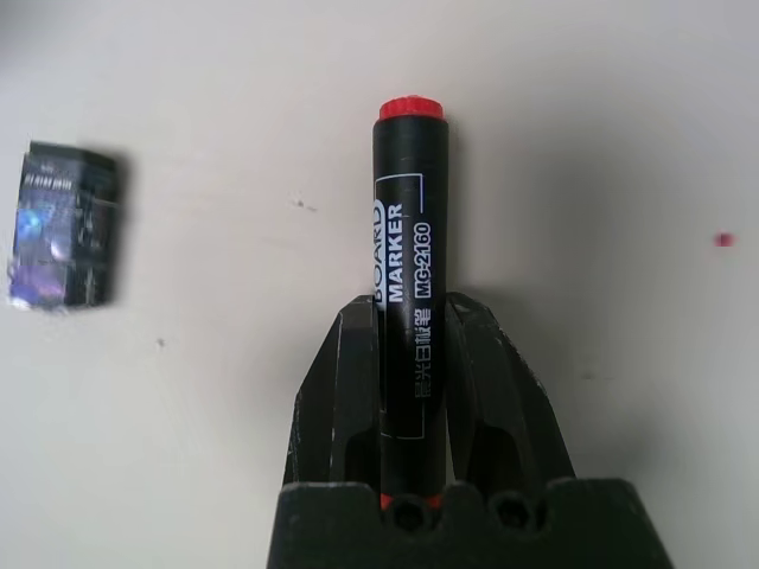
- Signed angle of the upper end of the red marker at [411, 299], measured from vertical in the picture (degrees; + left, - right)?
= 0
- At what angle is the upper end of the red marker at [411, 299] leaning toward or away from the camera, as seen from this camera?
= 6° toward
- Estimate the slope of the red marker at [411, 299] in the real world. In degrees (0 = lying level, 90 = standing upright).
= 2°
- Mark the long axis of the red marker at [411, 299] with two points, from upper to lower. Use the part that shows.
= [409, 96] and [412, 507]
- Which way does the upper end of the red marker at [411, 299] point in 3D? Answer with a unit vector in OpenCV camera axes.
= x=-0.01, y=-1.00, z=-0.05
